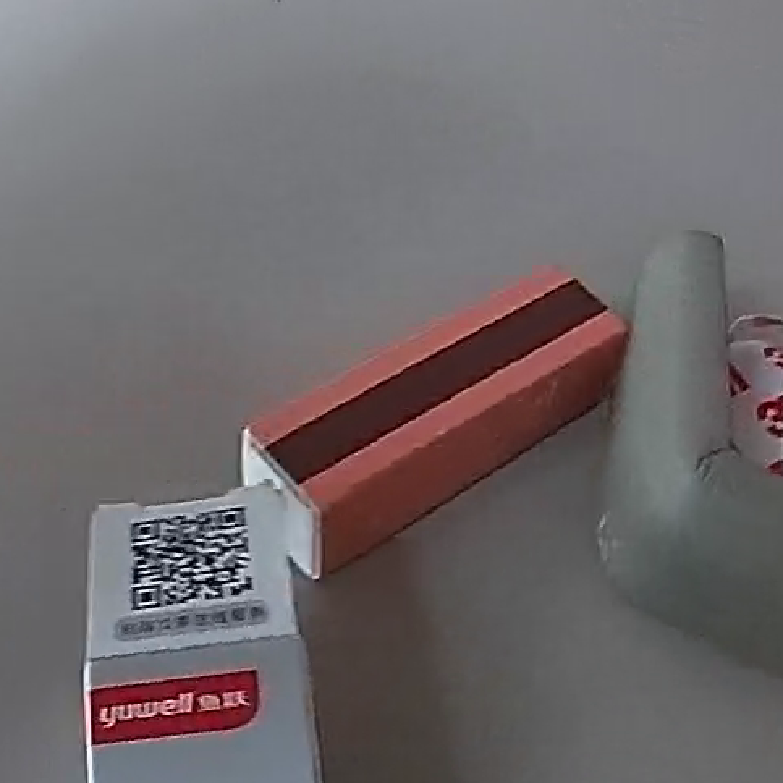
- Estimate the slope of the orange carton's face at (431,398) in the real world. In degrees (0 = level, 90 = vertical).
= 1°
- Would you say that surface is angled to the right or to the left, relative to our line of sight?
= right
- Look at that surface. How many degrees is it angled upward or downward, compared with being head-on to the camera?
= 38° up
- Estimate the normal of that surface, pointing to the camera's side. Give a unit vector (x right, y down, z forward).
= (0.13, -0.62, -0.77)
